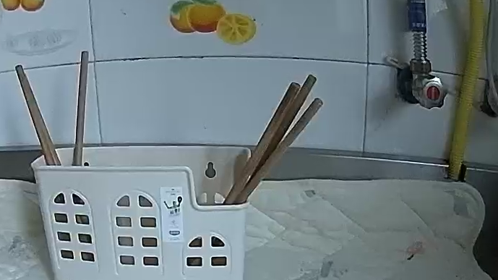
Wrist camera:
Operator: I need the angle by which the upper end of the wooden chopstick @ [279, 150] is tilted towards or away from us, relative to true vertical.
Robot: 24 deg towards us
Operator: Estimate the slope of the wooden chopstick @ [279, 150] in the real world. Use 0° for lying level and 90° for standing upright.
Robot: 52 deg
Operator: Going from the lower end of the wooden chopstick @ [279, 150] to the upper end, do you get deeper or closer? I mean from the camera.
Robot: closer
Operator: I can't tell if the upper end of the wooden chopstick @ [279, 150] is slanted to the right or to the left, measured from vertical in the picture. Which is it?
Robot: to the right
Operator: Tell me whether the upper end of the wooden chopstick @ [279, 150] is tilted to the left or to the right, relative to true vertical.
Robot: to the right
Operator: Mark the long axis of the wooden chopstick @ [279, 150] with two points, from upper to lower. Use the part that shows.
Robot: [320, 99] and [238, 200]
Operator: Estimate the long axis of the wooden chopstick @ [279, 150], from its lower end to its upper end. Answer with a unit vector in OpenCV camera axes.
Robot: [0.49, -0.66, -0.56]
